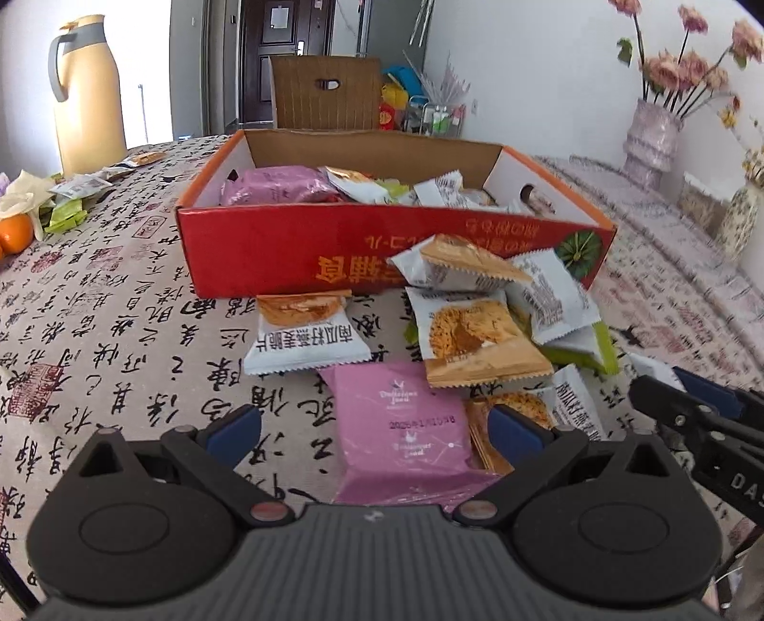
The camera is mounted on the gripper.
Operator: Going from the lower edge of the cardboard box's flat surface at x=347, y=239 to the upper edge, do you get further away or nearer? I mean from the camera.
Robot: Nearer
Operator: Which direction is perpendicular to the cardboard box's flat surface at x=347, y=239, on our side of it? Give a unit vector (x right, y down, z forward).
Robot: x=0.16, y=0.69, z=-0.70
